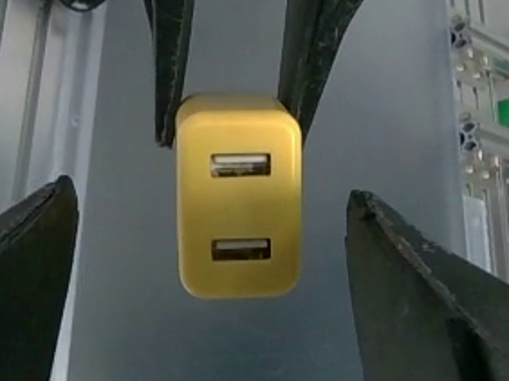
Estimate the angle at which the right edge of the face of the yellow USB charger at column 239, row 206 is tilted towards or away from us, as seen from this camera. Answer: 4 degrees away from us
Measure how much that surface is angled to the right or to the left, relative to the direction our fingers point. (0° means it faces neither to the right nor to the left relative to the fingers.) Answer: 6 degrees to the right
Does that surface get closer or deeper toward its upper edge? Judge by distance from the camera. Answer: Closer
